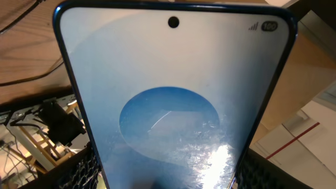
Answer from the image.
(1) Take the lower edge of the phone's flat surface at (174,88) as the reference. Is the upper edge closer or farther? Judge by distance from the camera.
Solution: closer
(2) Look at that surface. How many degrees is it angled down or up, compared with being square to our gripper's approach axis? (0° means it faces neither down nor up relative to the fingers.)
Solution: 3° down
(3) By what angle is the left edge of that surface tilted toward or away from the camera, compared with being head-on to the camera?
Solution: 1° away
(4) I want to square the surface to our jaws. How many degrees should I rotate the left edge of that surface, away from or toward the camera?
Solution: turn it 2° toward the camera
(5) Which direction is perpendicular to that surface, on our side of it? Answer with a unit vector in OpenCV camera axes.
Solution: [-0.05, 0.49, -0.87]
